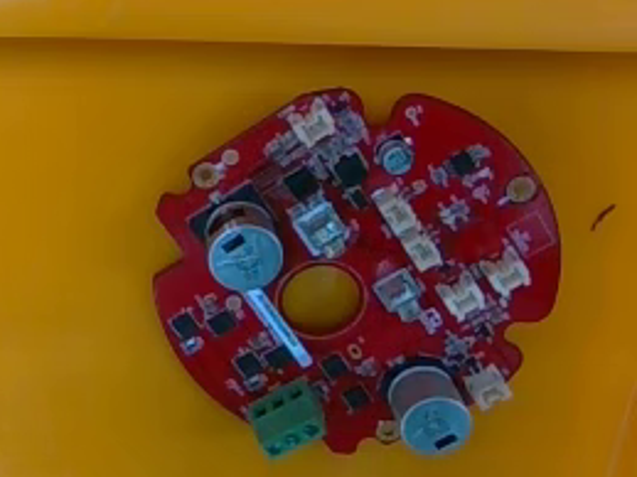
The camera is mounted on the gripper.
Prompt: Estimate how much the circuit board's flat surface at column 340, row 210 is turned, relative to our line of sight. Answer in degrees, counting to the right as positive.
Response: 11

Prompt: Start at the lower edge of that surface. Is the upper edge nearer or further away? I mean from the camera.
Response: nearer

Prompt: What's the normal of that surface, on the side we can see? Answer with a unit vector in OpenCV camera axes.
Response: (0.15, 0.42, -0.90)

